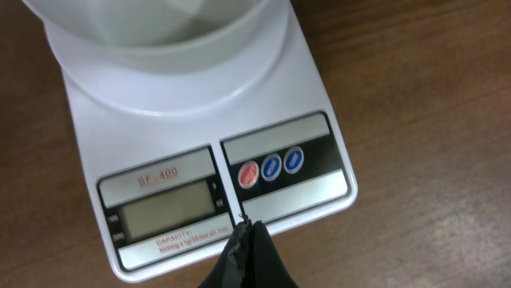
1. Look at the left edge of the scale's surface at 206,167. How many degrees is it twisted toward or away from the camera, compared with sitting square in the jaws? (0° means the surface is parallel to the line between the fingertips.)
5 degrees toward the camera
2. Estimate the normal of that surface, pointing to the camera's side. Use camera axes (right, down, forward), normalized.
[0.08, -0.10, -0.99]
